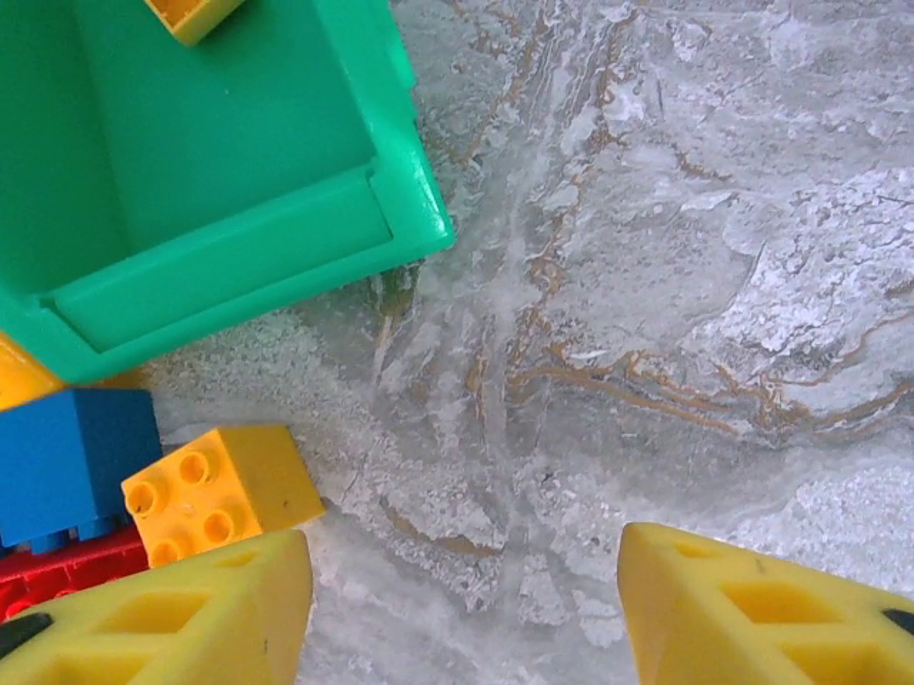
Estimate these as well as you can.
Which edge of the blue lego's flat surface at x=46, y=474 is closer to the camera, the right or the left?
The right edge
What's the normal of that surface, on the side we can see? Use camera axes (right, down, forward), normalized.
(-0.17, -0.11, -0.98)
